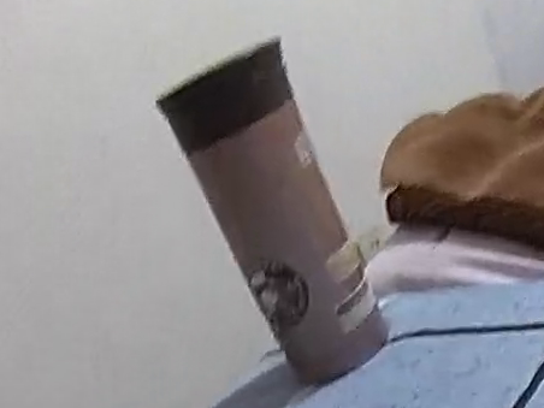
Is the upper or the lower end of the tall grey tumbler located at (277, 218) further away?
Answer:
Lower
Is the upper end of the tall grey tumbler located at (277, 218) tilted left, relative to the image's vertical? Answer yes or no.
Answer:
Yes
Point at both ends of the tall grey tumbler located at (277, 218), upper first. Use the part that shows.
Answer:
(218, 64) and (345, 372)
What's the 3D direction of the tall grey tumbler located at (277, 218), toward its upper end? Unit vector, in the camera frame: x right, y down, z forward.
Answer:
(-0.41, -0.90, -0.17)
